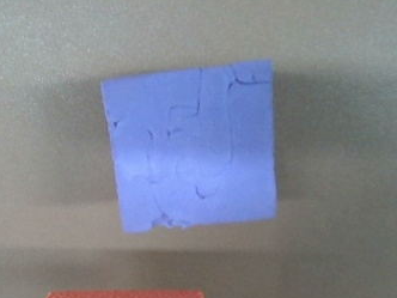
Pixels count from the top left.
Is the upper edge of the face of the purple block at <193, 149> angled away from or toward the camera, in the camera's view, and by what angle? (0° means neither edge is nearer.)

8° toward the camera.

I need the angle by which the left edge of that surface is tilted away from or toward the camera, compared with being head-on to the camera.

7° toward the camera.

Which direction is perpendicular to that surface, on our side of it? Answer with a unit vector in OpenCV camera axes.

[0.13, 0.13, -0.98]

